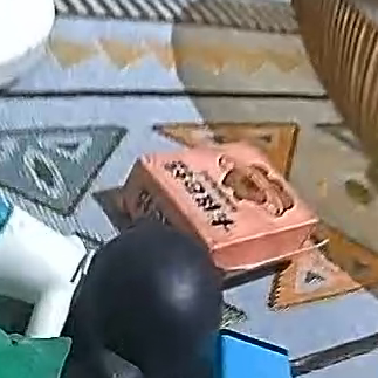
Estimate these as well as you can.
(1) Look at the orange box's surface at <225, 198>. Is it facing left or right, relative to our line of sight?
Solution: right
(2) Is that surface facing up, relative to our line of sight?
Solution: yes
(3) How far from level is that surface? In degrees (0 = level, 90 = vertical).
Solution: 0°
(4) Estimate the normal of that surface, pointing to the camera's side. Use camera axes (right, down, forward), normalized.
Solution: x=0.42, y=-0.72, z=-0.56
